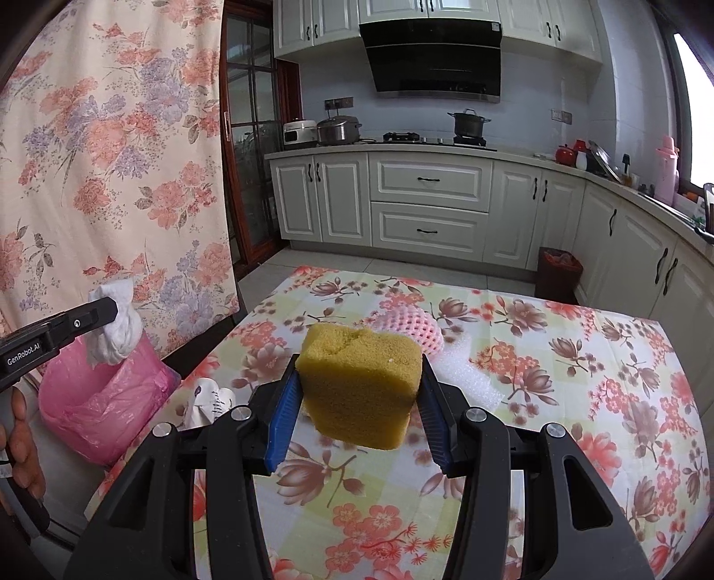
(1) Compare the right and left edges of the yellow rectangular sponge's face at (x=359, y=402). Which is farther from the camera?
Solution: Left
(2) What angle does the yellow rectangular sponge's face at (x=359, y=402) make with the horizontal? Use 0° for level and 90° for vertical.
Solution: 90 degrees
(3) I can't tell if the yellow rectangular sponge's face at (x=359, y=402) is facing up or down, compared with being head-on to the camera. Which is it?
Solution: Down
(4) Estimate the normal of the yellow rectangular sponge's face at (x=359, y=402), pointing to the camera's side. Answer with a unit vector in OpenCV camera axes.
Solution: [-0.23, 0.53, -0.81]
